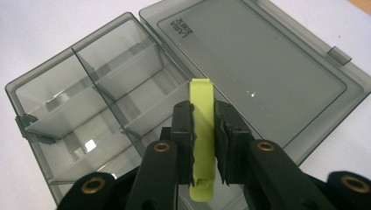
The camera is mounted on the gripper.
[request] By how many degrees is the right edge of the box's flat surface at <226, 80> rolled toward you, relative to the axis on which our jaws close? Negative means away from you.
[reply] 5
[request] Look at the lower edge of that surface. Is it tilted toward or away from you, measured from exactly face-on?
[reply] Toward me.
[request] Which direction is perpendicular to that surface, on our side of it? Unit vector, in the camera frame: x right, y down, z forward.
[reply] [-0.08, -0.32, -0.94]
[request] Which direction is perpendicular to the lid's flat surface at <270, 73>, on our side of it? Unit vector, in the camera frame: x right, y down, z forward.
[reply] [-0.05, -0.33, -0.94]
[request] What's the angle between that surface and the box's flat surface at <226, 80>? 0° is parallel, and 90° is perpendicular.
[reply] 2 degrees.
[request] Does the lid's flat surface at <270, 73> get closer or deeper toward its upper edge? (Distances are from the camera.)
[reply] Deeper.
